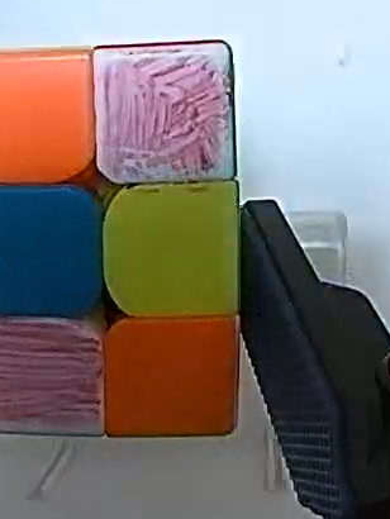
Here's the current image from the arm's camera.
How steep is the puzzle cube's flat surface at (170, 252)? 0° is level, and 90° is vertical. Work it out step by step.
Normal (right, down, forward): x=0.02, y=0.19, z=-0.98
Up: x=-0.06, y=0.10, z=-0.99
Result: 7 degrees.
